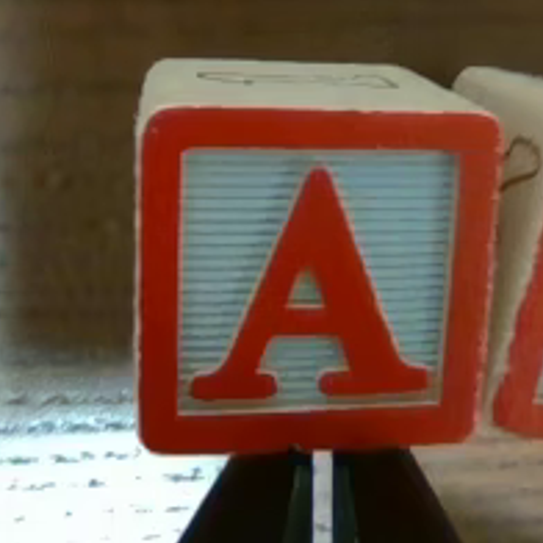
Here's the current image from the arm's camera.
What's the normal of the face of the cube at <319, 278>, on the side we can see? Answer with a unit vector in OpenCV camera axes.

x=0.08, y=0.32, z=-0.95

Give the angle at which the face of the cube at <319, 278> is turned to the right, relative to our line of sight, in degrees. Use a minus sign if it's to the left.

8

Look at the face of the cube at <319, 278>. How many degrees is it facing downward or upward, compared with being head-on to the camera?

Downward by 19°.

